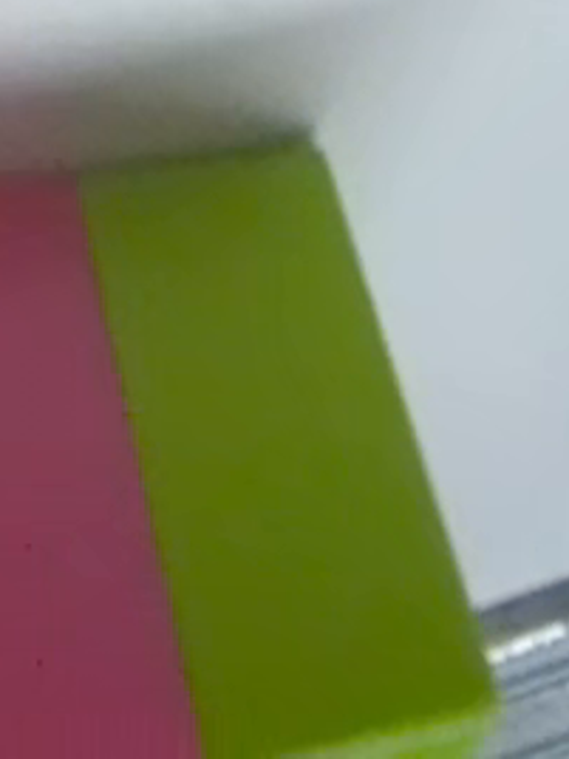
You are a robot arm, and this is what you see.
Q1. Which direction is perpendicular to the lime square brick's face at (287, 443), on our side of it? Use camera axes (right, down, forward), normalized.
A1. x=0.32, y=-0.37, z=-0.87

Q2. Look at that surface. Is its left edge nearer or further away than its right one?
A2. Nearer.

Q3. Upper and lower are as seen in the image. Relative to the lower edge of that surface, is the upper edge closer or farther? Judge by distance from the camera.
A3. Farther.

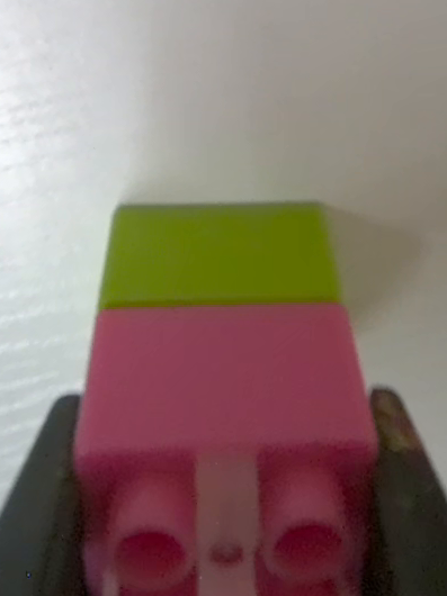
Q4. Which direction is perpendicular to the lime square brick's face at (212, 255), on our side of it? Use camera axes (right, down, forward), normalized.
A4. x=0.05, y=-0.82, z=-0.56

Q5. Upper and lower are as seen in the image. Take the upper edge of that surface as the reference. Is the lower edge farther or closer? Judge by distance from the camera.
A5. Closer.

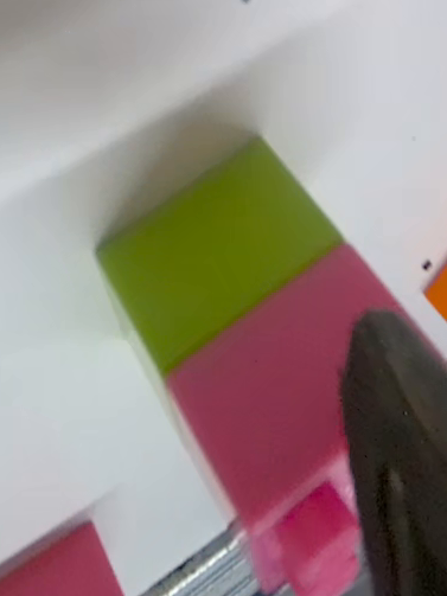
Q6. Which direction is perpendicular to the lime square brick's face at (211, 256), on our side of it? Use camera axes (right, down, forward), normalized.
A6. x=-0.12, y=-0.30, z=-0.95

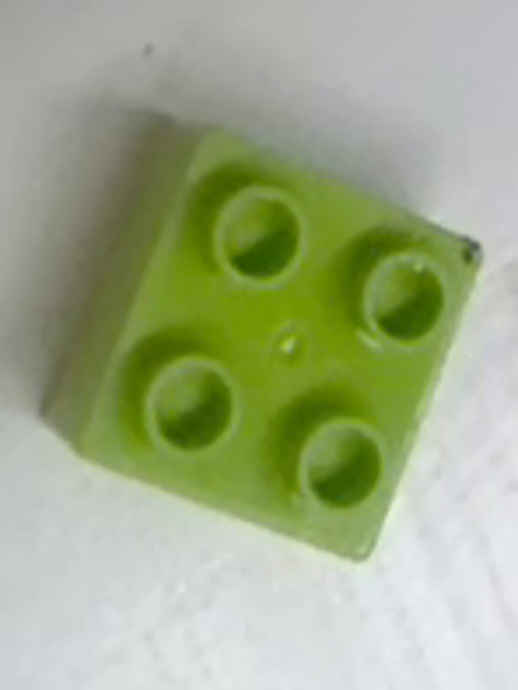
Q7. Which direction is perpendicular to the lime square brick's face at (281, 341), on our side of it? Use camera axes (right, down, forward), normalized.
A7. x=0.22, y=0.18, z=-0.96

